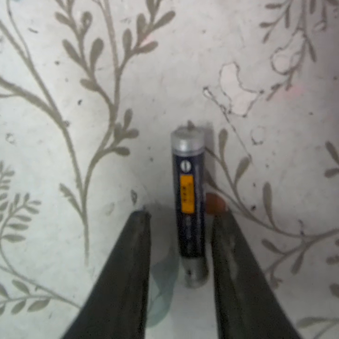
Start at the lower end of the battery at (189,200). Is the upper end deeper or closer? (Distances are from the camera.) Closer.
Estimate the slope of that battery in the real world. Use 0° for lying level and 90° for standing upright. 2 deg.
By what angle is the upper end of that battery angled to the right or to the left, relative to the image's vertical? To the left by 2 deg.
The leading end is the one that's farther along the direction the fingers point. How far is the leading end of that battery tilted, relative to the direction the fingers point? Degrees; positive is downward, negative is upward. -73
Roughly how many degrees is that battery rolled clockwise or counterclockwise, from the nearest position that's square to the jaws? Counterclockwise by 3 deg.
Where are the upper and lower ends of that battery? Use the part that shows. (186,127) and (193,287)
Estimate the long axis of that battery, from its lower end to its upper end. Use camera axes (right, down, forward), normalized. (-0.06, -0.87, -0.49)
